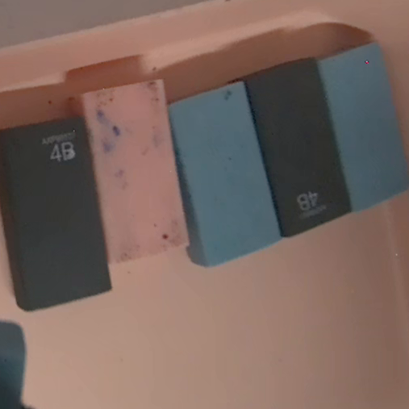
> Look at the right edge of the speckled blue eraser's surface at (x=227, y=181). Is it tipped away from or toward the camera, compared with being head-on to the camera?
Away
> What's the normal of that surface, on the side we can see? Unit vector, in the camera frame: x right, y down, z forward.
[0.59, 0.11, -0.80]
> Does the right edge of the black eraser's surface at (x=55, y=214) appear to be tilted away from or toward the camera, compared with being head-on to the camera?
Away
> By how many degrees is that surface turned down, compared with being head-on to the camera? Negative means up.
7
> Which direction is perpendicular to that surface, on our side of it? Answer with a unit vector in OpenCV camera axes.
[0.62, 0.09, -0.78]
